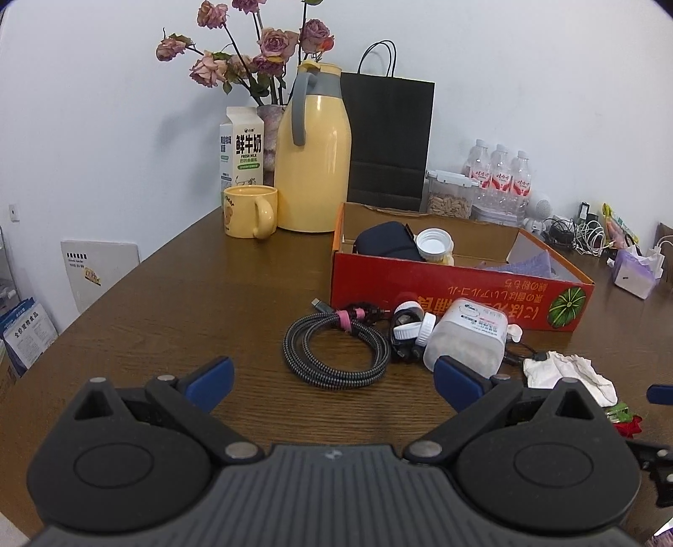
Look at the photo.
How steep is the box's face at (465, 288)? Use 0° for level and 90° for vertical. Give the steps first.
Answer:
Normal (right, down, forward): x=-0.05, y=0.47, z=-0.88
Up: x=0.08, y=-0.90, z=-0.43
Result: 87°
